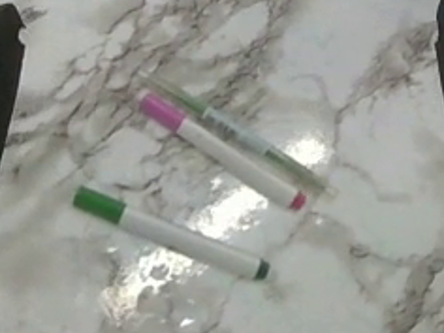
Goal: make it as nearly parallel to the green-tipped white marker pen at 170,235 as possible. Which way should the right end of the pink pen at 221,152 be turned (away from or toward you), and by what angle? Turn it 4° away from me.
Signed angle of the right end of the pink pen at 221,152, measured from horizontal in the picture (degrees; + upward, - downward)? -34
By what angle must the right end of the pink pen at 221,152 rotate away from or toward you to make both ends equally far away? Turn it 2° away from me.
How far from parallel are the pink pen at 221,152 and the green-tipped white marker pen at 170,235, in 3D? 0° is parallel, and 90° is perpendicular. 12°.
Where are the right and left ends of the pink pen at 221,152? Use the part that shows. 303,207 and 142,98
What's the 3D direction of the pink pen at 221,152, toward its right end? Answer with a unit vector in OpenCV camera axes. x=0.84, y=0.55, z=-0.02
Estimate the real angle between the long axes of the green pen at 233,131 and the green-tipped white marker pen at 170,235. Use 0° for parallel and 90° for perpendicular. 10°.
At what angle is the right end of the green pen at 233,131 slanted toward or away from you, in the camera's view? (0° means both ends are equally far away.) 1° toward.
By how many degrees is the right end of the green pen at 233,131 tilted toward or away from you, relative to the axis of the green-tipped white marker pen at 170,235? 4° toward.
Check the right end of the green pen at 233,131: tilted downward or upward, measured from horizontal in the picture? Down.
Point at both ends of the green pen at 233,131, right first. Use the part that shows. 326,187 and 143,76
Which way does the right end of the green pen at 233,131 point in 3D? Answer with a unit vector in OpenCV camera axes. x=0.86, y=0.51, z=-0.01
